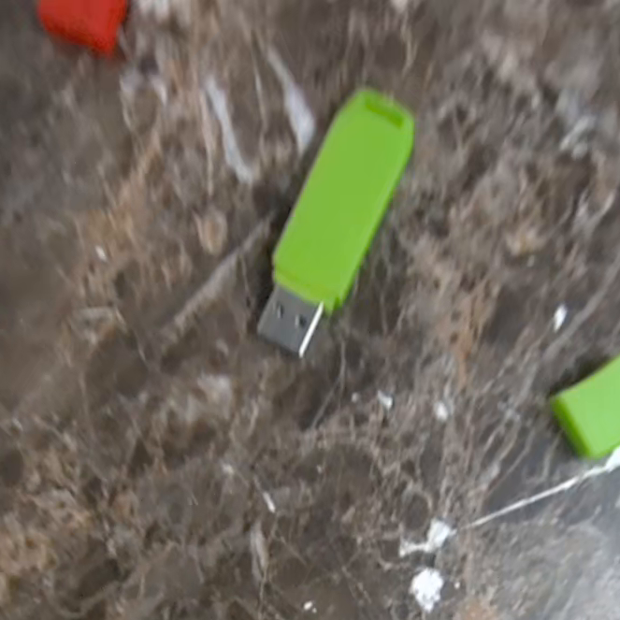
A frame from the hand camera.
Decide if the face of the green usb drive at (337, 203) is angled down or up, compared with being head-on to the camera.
Up
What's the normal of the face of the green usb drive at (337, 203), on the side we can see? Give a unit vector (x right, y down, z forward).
x=-0.03, y=-0.27, z=-0.96
